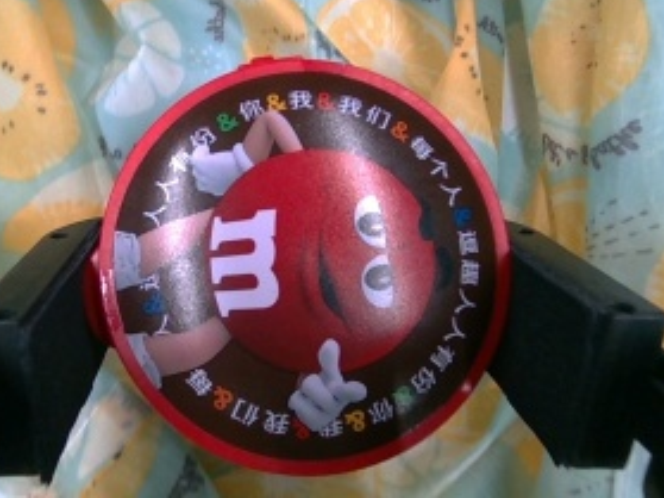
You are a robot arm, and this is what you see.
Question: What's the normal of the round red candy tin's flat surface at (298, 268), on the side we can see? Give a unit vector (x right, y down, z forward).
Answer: (0.18, 0.05, -0.98)

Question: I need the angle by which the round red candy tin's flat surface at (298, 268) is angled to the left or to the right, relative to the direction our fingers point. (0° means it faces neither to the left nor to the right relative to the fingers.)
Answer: 0 degrees

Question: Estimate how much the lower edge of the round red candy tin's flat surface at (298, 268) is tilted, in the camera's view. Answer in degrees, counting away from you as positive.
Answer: 5

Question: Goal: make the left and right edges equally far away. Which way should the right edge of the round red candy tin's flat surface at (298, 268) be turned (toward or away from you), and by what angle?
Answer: Turn it toward me by 7 degrees

